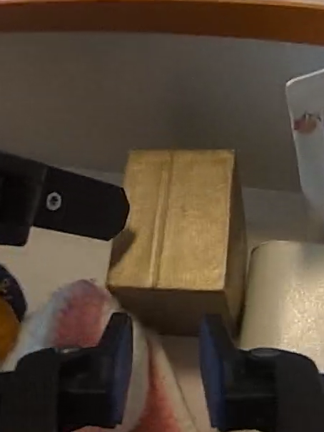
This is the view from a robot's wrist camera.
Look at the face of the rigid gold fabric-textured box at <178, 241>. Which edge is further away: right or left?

left

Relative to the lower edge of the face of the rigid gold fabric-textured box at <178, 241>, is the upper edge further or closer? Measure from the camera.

further

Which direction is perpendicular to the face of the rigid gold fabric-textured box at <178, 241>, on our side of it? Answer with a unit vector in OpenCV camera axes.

(-0.17, -0.59, -0.79)

